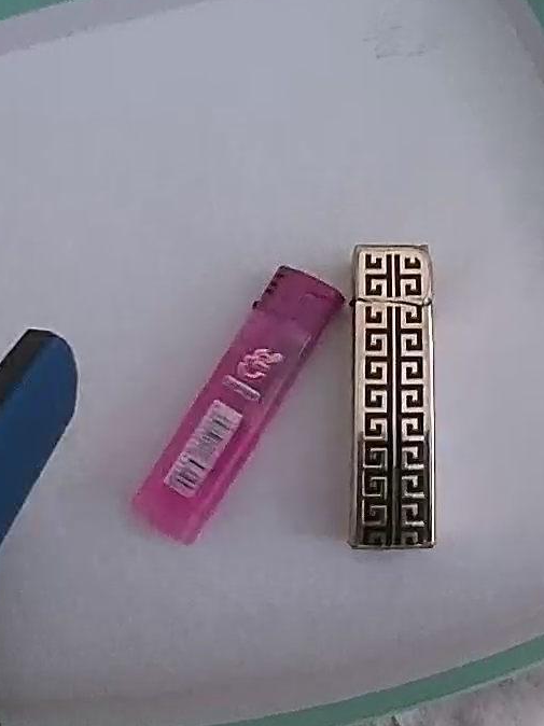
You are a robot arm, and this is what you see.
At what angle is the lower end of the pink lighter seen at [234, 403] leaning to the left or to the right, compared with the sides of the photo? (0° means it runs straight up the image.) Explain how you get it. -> Ends: lower [157, 530]; upper [312, 274]
Result: 31° left
